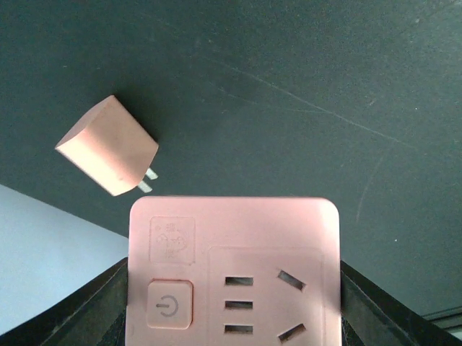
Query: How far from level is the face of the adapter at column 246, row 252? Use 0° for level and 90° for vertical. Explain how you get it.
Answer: Normal (right, down, forward): x=-0.07, y=-0.09, z=-0.99
Up: x=-0.13, y=0.70, z=-0.71
Result: 49°.
